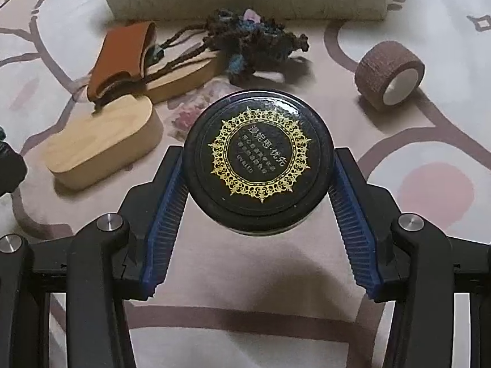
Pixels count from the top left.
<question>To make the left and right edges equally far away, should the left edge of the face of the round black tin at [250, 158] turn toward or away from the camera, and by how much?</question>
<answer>Turn it 4° toward the camera</answer>
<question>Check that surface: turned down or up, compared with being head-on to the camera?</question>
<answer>Up</answer>
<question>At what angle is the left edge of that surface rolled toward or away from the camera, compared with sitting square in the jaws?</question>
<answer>3° away</answer>
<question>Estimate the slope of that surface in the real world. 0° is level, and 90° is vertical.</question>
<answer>15°</answer>
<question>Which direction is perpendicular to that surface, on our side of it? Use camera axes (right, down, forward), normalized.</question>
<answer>x=-0.08, y=-0.24, z=-0.97</answer>
